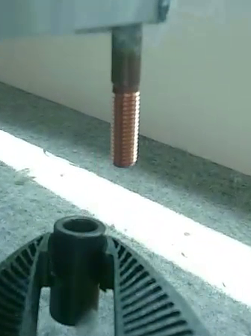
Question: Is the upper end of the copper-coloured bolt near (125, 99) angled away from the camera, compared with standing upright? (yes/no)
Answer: Yes

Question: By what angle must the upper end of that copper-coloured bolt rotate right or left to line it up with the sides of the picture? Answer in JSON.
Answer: {"turn": "right", "degrees": 1}

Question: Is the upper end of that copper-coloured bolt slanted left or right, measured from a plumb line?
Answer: Left

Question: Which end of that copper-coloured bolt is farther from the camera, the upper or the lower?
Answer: Lower

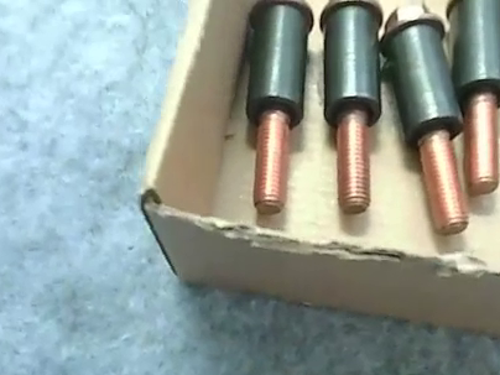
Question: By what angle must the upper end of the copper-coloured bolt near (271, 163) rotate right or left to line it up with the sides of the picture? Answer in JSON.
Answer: {"turn": "left", "degrees": 2}

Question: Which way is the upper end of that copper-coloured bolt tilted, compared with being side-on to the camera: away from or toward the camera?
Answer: Away

